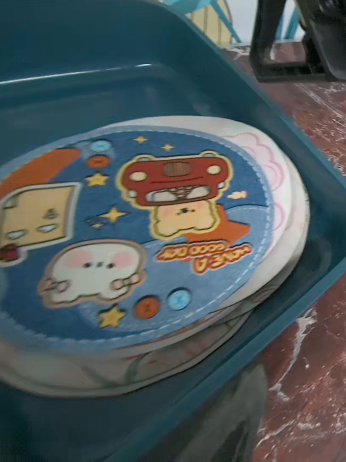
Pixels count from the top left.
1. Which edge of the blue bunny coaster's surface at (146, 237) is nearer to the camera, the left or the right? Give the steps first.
Normal (right, down, forward): x=-0.20, y=-0.48, z=-0.85
Result: right
